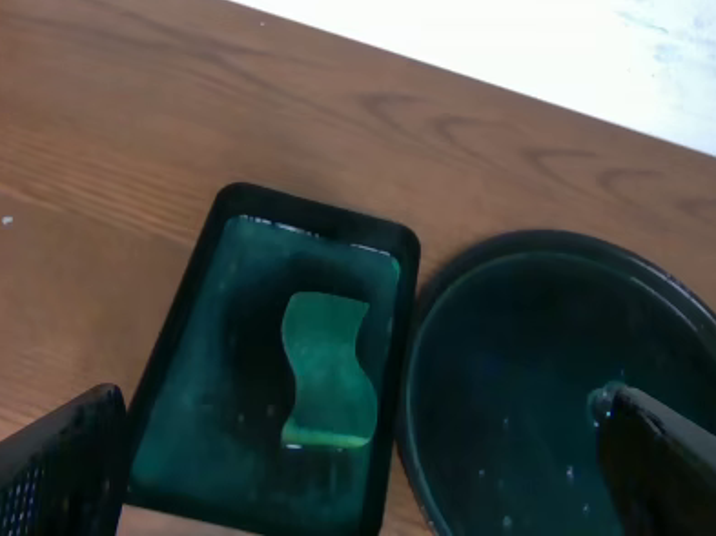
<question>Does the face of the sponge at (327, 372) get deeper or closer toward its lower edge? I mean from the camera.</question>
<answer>closer</answer>
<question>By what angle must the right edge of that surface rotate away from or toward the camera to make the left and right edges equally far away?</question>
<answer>turn it toward the camera by 5 degrees</answer>
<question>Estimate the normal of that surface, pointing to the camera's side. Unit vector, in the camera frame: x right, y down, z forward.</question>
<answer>(0.13, -0.47, -0.87)</answer>
